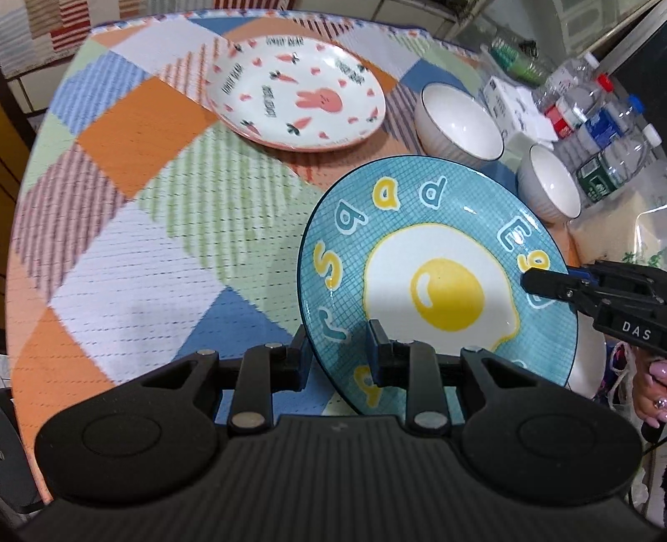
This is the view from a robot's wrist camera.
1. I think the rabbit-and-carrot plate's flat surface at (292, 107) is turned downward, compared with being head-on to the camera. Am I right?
no
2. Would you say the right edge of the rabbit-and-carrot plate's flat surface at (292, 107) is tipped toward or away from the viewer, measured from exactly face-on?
away
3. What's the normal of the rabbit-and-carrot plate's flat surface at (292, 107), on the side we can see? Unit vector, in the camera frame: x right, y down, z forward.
(0.27, -0.30, -0.91)
